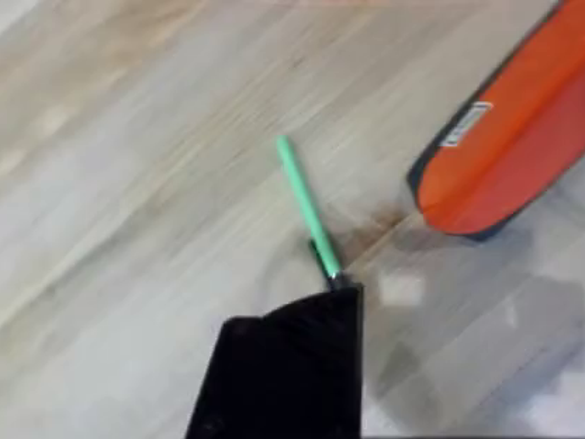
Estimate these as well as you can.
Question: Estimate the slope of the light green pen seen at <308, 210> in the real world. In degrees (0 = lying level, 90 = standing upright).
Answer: 0 degrees

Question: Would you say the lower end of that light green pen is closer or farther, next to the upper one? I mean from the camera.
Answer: Closer

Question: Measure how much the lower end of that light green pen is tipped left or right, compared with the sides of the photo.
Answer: Right by 22 degrees

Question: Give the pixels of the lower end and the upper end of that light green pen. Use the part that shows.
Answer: <336, 281> and <279, 136>

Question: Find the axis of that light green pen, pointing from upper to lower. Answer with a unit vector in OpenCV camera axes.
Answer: x=0.36, y=0.91, z=-0.19

